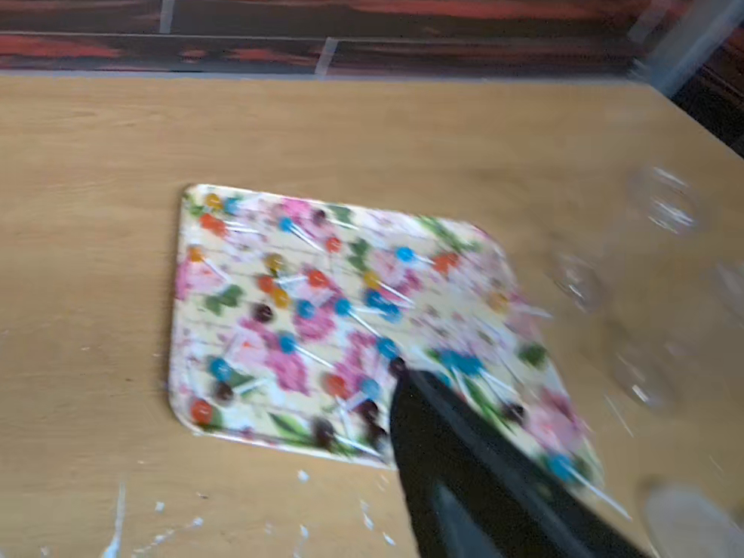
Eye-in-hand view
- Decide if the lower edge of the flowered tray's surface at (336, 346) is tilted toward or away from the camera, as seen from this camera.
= toward
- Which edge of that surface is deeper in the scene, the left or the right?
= right
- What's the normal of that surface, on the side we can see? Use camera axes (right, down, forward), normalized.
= [0.38, -0.55, -0.74]
